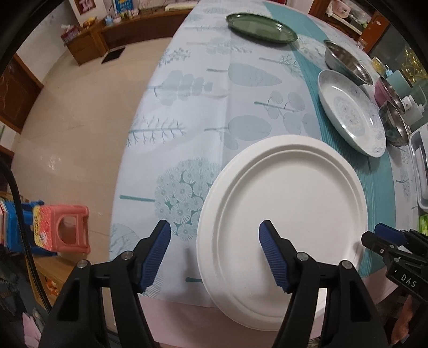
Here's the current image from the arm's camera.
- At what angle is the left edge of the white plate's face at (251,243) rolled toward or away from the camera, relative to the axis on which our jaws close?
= away from the camera by 6 deg
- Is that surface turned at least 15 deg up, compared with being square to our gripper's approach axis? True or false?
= true
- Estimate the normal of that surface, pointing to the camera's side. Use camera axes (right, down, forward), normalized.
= (-0.08, -0.23, -0.97)
